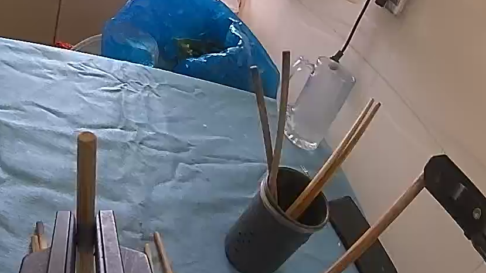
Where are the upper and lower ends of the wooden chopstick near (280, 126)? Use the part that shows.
(287, 50) and (268, 202)
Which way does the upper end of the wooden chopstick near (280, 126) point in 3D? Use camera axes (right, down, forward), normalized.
(0.08, -0.89, -0.44)
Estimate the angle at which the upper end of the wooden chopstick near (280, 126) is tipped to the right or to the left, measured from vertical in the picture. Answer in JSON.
{"direction": "right", "degrees": 7}
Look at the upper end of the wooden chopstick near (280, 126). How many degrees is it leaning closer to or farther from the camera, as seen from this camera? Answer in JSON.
{"direction": "closer", "degrees": 25}
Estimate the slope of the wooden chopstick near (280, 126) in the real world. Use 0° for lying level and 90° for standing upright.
67 deg
